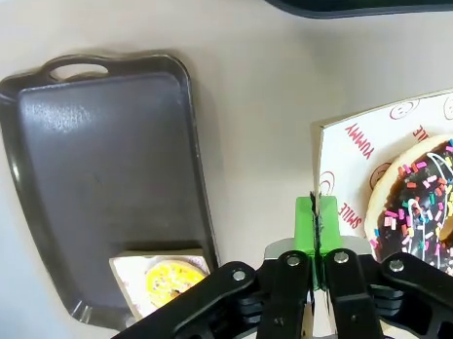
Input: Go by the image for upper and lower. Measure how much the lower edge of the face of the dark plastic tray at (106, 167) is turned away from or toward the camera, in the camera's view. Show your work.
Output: Normal (right, down, forward): x=-0.16, y=0.36, z=-0.92
Result: 23 degrees away
